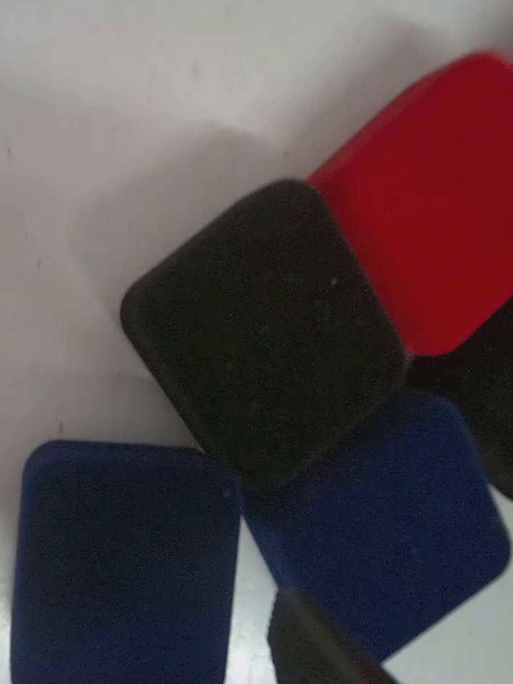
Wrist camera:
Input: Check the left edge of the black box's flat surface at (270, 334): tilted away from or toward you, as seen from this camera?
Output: toward
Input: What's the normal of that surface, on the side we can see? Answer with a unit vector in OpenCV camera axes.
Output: x=0.51, y=0.07, z=-0.86
